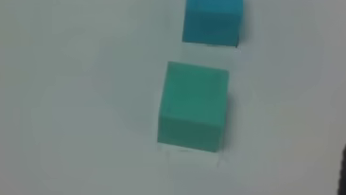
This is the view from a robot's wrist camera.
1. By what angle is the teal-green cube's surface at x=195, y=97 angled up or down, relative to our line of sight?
30 degrees up
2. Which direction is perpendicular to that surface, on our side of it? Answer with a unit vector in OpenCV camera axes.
[0.05, -0.50, -0.87]
